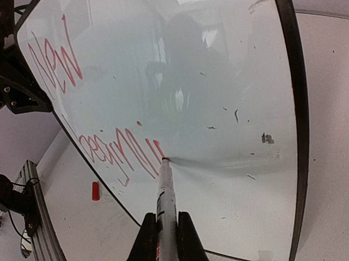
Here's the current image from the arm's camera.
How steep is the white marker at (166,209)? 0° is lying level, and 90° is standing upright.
30°.
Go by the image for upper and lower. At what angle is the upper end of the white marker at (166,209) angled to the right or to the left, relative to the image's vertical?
1° left.
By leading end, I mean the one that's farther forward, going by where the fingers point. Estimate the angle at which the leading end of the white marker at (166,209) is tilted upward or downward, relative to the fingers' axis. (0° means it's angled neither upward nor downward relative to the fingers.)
12° down.
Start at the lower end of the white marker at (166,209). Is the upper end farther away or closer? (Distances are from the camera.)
Farther away.
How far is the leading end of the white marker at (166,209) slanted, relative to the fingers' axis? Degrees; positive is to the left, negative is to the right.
1
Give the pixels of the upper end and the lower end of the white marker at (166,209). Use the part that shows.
(166,158) and (167,260)
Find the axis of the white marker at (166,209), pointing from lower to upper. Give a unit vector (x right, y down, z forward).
(-0.04, -0.33, 0.94)
